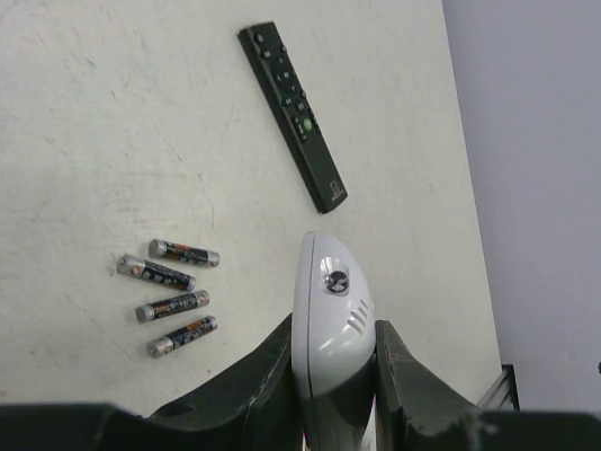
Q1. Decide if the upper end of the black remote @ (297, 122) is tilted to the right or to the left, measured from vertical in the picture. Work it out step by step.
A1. Ends: upper (255, 23); lower (334, 209)
Result: left

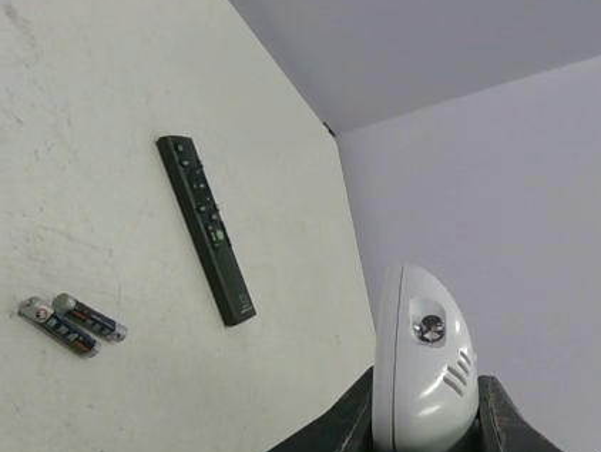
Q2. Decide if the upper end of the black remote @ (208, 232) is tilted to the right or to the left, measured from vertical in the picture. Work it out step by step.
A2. Ends: upper (172, 135); lower (242, 322)
Result: left

